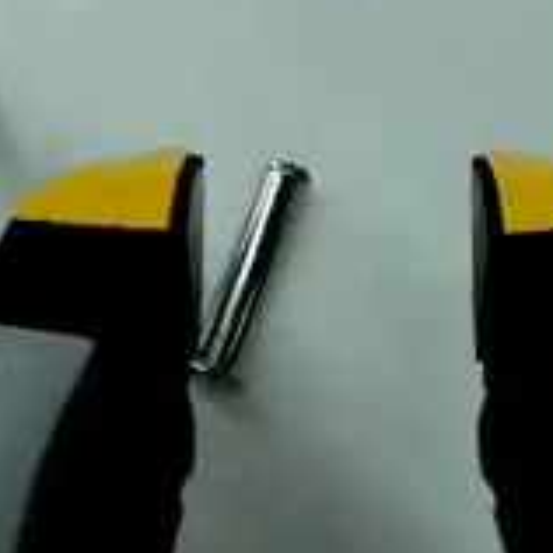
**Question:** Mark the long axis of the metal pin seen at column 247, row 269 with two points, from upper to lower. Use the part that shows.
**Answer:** column 288, row 159 and column 205, row 377

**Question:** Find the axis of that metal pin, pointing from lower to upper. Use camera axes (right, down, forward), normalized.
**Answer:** (0.32, -0.93, 0.16)

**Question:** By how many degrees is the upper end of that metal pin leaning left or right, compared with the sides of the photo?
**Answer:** Right by 21 deg

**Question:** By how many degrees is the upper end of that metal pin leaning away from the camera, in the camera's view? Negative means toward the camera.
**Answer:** 9

